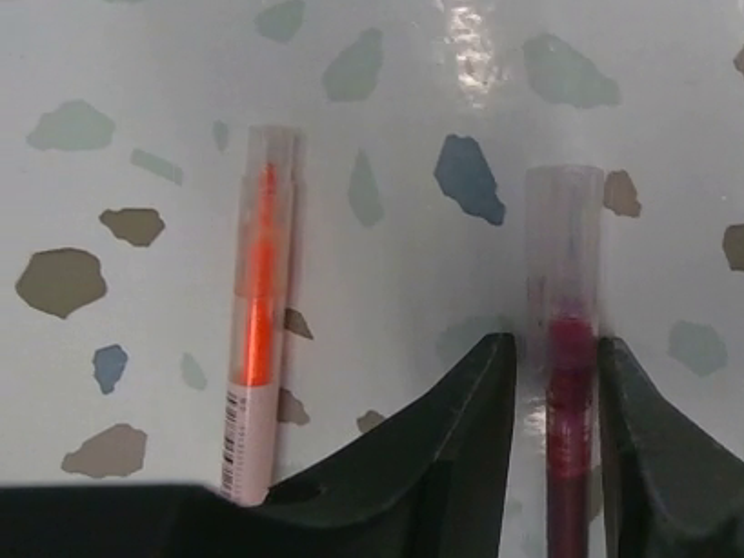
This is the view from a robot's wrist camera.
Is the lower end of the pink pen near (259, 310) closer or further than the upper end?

further

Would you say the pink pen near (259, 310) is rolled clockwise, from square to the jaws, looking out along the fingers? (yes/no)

yes

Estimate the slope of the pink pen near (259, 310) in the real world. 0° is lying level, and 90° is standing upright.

2 degrees

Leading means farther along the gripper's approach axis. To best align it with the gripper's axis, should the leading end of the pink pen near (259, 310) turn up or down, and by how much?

turn it down by 55 degrees

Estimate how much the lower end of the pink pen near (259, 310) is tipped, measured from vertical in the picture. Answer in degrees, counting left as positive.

5

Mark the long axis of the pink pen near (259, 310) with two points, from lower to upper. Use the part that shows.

(244, 505) and (275, 126)

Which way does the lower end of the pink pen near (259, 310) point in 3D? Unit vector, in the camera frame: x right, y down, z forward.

x=-0.10, y=0.94, z=0.33

